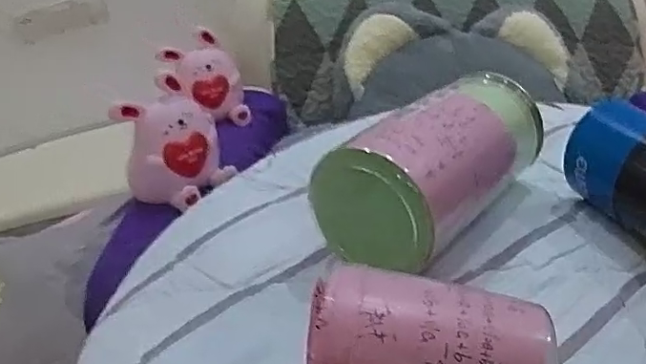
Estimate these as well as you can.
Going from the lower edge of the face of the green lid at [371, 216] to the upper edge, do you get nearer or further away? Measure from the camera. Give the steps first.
Normal (right, down, forward): [-0.61, 0.40, -0.68]
Result: Nearer.
